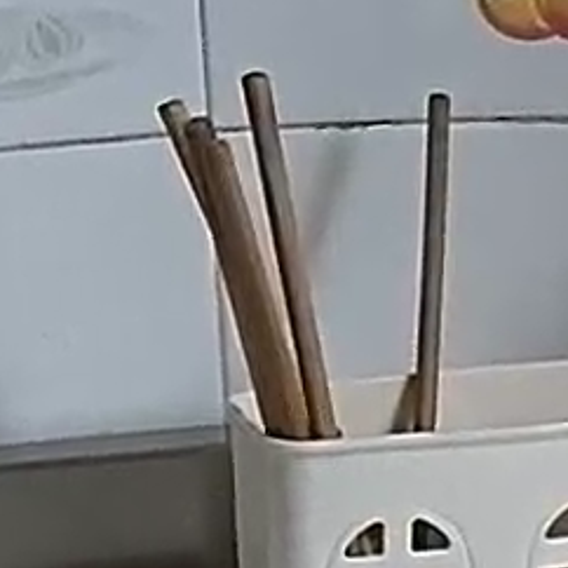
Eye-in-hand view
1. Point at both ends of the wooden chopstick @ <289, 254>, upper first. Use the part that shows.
<253, 70> and <323, 439>
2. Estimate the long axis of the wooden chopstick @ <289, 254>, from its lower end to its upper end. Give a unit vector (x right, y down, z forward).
x=-0.18, y=-0.95, z=-0.25
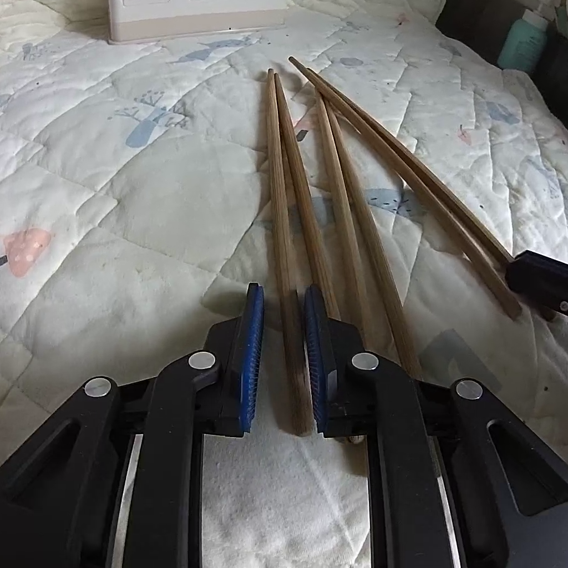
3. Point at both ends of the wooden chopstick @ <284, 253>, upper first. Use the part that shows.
<268, 69> and <301, 435>
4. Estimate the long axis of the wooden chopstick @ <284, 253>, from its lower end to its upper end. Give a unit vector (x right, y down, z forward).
x=-0.08, y=-0.88, z=0.46
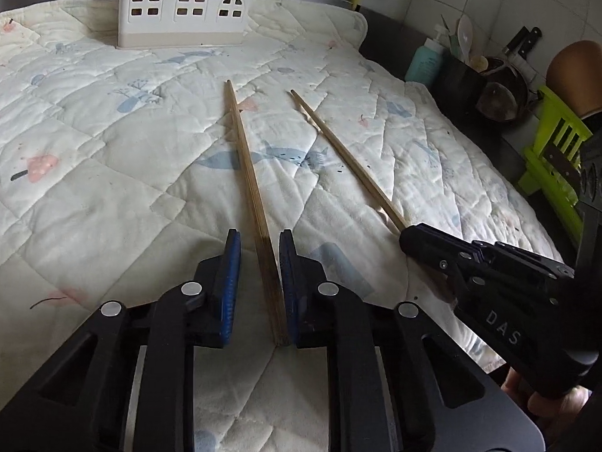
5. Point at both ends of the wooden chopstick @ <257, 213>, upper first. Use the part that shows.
<230, 79> and <285, 345>
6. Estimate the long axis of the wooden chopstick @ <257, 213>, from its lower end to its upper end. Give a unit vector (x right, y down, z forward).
x=-0.27, y=-0.81, z=0.51
